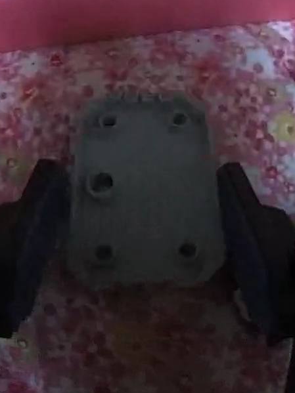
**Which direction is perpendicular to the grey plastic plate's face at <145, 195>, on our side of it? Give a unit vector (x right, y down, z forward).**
x=0.02, y=-0.37, z=-0.93

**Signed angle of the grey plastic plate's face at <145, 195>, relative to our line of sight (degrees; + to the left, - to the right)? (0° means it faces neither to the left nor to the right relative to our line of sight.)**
-1

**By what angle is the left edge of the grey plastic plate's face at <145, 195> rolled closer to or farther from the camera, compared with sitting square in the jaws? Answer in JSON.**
{"direction": "farther", "degrees": 1}

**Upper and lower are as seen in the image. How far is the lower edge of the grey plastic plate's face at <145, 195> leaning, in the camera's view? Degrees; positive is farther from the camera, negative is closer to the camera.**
-22

